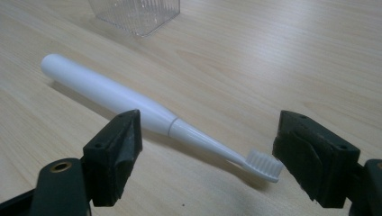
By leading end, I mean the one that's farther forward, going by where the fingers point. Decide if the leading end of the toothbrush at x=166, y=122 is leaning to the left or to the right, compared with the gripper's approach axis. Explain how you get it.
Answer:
Ends: left x=42, y=60; right x=278, y=178
Axis, right to left (right, down, forward): x=-0.88, y=-0.41, z=0.24
Fingers: x=-0.01, y=-0.29, z=0.96
Result: Left.
